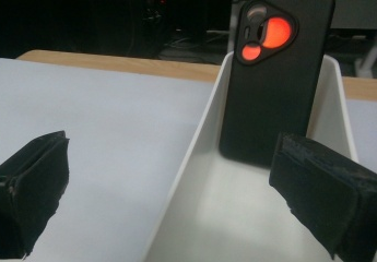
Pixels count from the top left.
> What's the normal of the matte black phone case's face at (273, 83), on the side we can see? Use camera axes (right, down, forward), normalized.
(-0.32, 0.13, -0.94)
